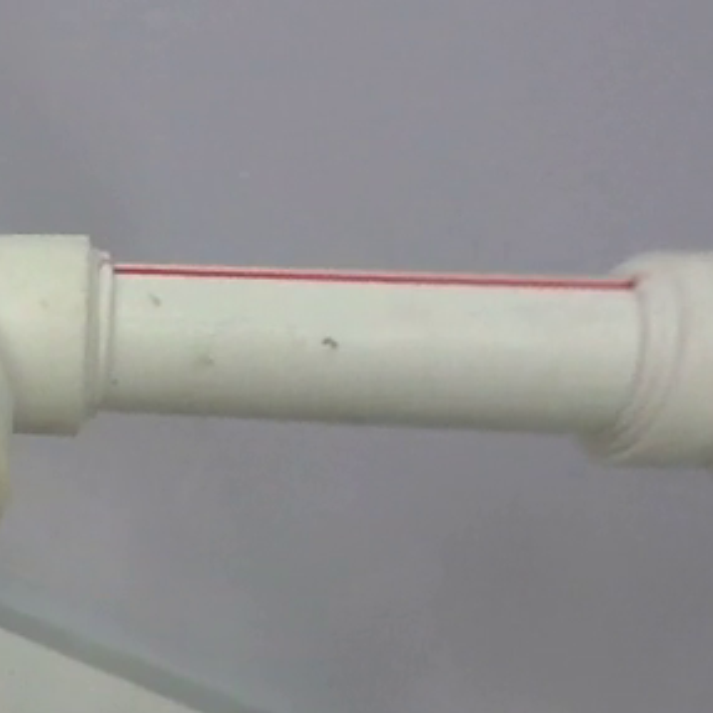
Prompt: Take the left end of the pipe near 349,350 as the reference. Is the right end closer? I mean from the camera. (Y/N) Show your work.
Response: Ends: right 639,366; left 106,337
Axis, left to right (right, down, forward): (0.96, 0.10, 0.27)
Result: N

